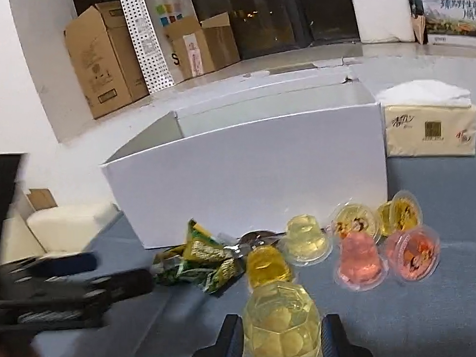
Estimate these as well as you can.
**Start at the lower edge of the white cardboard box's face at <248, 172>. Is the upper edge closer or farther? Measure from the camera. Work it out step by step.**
Normal (right, down, forward): [-0.21, 0.48, -0.85]
Result: Closer

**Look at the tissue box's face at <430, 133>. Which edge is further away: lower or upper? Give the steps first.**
Normal (right, down, forward): [-0.33, 0.51, -0.80]
Result: The lower edge

